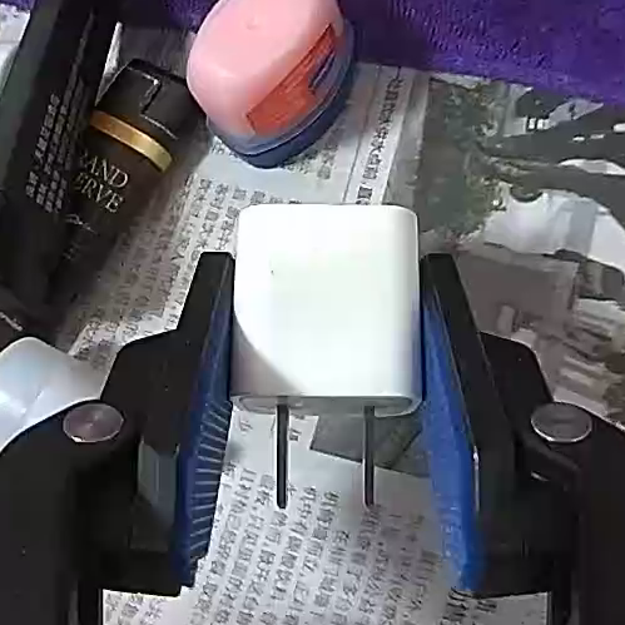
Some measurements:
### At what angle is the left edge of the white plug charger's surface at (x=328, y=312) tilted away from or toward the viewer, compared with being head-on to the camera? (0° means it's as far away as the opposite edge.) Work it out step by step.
Normal (right, down, forward): x=-0.10, y=-0.27, z=-0.96
Result: Away by 5 degrees

